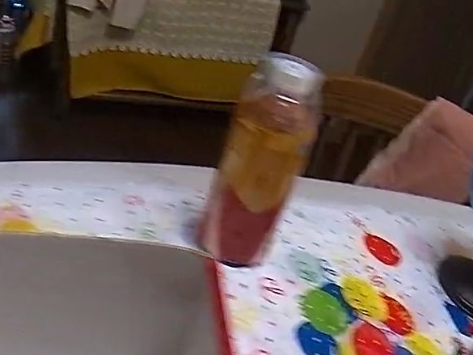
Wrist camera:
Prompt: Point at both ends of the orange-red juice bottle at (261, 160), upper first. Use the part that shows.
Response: (296, 57) and (225, 264)

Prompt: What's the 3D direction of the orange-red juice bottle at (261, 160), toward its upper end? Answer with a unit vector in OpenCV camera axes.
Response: (0.29, -0.88, -0.38)

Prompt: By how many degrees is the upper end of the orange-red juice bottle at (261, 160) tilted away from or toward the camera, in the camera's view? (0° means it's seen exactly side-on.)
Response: toward by 20 deg

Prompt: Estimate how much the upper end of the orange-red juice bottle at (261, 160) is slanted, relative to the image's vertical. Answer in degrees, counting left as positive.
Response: -19

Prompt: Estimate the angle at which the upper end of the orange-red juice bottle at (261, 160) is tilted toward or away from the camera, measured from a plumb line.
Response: away by 8 deg

